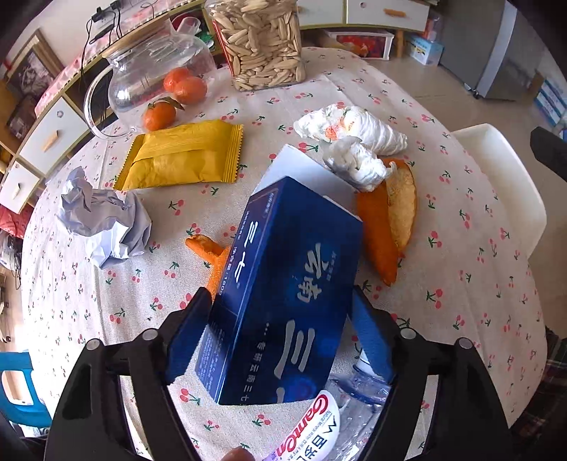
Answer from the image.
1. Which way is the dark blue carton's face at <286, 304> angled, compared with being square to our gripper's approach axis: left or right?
right
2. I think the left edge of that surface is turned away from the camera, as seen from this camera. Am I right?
nope
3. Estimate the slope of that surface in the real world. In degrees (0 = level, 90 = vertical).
32 deg
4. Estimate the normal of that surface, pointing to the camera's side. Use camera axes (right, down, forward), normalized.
(0.41, -0.13, -0.90)
